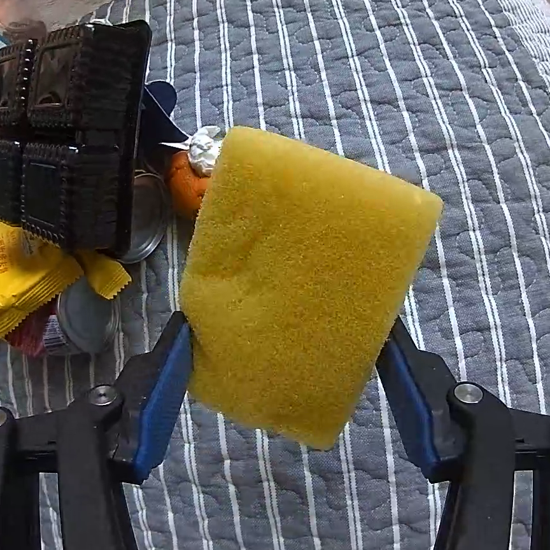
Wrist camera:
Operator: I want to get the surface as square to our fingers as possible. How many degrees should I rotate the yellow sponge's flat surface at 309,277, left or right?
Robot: turn it right by 16°
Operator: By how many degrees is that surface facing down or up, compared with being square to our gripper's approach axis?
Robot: up by 9°
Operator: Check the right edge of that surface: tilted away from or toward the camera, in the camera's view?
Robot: toward
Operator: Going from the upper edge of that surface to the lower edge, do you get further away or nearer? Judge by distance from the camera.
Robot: further away
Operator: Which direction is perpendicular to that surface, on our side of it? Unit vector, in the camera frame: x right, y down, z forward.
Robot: [-0.30, 0.23, -0.93]
